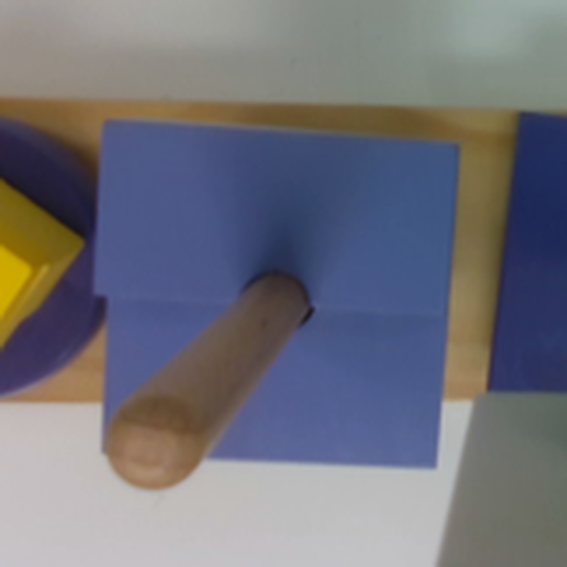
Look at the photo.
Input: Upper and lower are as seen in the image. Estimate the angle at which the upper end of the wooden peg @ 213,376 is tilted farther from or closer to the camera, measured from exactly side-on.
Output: 70 deg farther from the camera
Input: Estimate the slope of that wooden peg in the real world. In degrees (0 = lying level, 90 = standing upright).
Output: 87 deg
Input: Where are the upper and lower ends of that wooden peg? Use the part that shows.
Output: 294,280 and 126,480
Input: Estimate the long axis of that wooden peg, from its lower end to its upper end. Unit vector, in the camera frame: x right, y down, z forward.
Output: [0.18, -0.21, 0.96]
